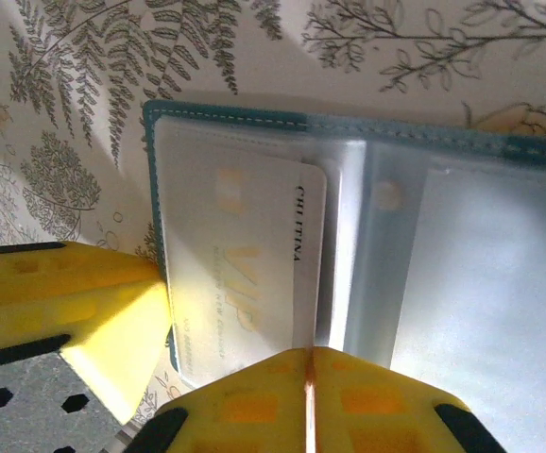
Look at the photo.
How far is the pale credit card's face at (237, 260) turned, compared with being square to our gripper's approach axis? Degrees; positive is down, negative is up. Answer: -7
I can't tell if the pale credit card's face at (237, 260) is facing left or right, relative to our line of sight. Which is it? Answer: left
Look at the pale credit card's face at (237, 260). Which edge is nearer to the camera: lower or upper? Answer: upper
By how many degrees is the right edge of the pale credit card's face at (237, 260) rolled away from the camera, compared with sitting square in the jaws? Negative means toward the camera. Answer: -32
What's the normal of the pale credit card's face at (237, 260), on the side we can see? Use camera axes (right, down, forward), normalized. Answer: [-0.59, 0.28, -0.76]
